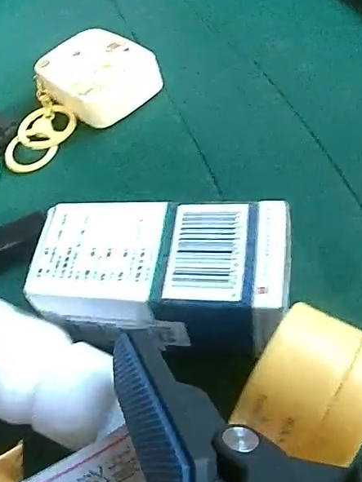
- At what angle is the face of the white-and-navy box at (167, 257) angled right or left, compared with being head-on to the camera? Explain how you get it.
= Normal (right, down, forward): x=-0.18, y=-0.55, z=-0.81
Result: Left by 13°.
